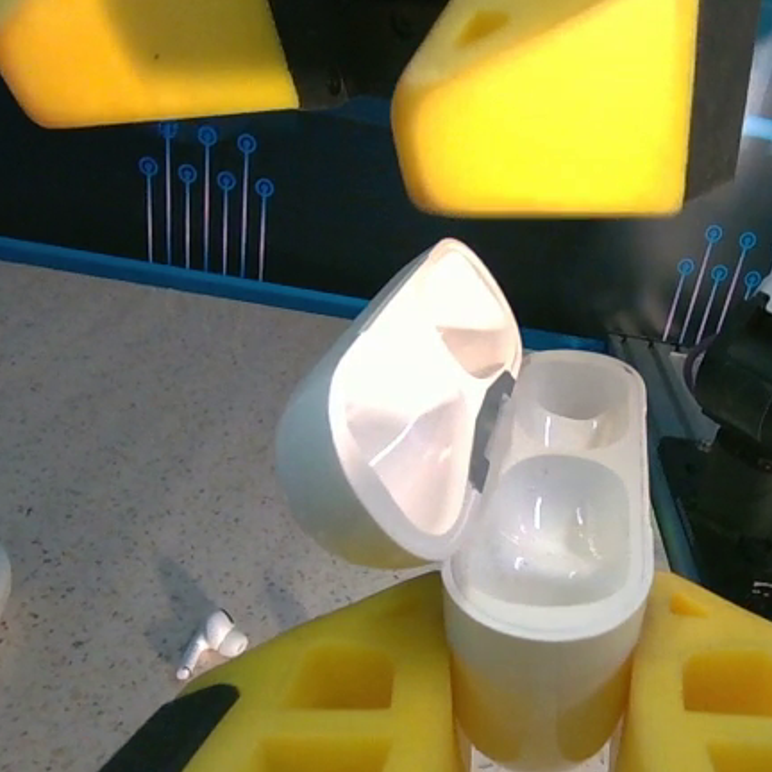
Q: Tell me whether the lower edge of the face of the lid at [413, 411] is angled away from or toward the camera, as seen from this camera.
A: Toward the camera.
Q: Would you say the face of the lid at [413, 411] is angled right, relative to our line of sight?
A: Yep.
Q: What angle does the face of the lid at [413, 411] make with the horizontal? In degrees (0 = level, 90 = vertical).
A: 45°.
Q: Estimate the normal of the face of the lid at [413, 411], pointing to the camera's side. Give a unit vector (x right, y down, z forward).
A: (0.73, -0.45, -0.50)
